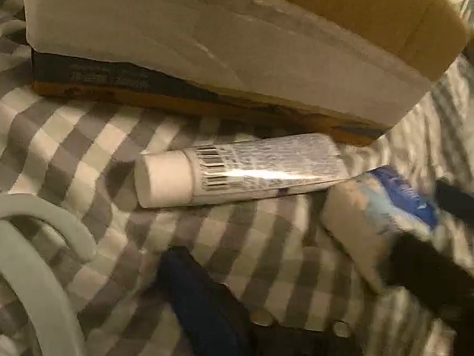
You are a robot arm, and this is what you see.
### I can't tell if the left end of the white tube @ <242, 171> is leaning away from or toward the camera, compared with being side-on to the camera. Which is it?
Toward the camera.

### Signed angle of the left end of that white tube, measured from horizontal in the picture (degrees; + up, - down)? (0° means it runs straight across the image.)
-9

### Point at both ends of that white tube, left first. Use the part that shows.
<135, 186> and <345, 153>

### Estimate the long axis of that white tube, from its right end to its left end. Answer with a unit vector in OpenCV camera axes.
x=-0.77, y=0.11, z=-0.62

